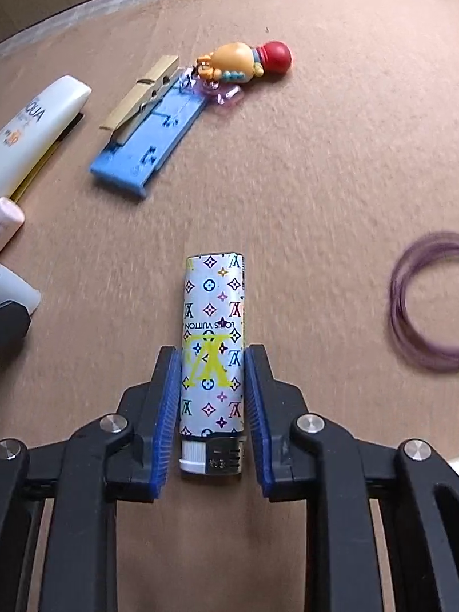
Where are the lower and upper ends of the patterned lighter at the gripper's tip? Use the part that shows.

(213, 474) and (211, 252)

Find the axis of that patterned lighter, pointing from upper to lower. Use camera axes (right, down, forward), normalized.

x=0.02, y=0.98, z=-0.19

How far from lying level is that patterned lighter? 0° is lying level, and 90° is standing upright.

1°.

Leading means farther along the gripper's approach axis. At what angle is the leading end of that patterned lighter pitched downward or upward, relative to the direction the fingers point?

Upward by 58°.

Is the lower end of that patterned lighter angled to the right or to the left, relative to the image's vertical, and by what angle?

0°.

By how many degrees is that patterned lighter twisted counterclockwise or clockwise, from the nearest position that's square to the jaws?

0°.

